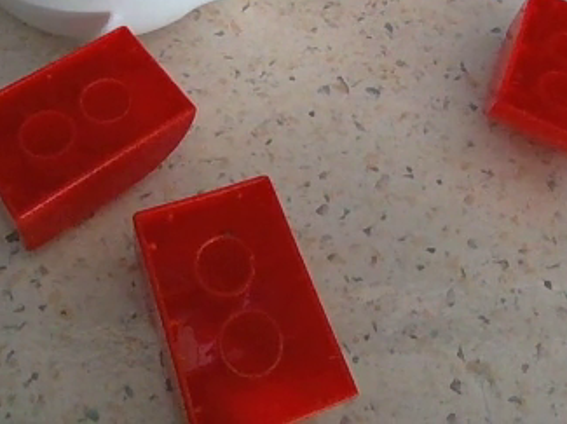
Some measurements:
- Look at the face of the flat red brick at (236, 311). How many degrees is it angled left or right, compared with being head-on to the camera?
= right by 4°
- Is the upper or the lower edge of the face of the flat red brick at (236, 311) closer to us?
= lower
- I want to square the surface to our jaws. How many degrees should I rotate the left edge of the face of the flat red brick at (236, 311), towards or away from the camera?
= turn it away from the camera by 5°
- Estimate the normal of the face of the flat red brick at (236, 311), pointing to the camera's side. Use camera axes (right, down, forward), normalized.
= x=0.13, y=-0.40, z=-0.91
